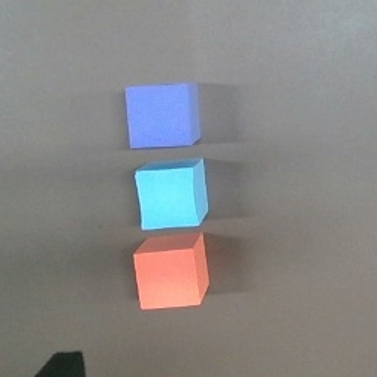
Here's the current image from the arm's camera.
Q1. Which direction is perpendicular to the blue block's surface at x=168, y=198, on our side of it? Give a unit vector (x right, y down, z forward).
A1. (-0.18, 0.22, -0.96)

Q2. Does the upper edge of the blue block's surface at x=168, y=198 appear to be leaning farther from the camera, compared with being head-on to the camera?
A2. no

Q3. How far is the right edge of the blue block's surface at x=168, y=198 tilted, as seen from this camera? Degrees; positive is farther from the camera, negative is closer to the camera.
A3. -13

